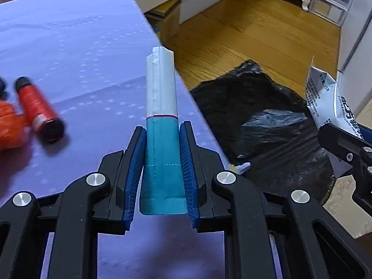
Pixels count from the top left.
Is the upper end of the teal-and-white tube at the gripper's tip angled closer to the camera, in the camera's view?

no

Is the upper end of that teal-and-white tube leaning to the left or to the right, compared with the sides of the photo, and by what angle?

left by 1 deg

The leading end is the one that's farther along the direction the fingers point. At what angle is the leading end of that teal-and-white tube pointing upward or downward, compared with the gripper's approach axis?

up by 38 deg

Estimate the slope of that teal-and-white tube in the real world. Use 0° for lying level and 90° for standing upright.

10 deg

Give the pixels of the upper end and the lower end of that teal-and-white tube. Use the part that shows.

(159, 46) and (163, 215)

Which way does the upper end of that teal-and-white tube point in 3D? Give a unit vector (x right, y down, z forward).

x=-0.07, y=-0.94, z=0.35

